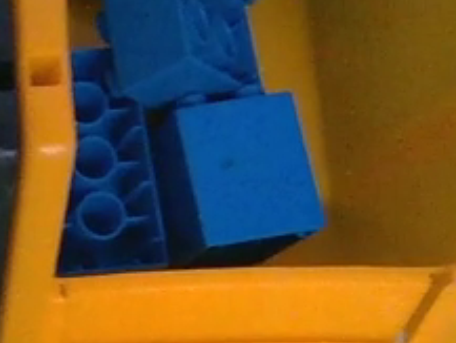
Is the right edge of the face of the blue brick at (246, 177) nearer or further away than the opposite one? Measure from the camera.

further away

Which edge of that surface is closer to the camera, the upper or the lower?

lower

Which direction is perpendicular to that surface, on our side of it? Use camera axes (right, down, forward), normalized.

x=0.41, y=-0.36, z=-0.84

